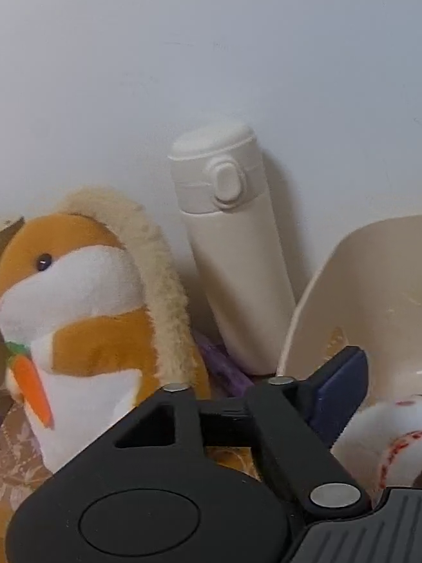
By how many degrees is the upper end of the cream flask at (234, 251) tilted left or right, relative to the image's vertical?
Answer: left by 13 deg
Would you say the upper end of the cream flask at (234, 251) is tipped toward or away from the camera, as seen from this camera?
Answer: toward
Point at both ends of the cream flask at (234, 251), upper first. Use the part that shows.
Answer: (211, 125) and (268, 374)
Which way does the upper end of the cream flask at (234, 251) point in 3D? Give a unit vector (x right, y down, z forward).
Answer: x=-0.25, y=-0.86, z=-0.45
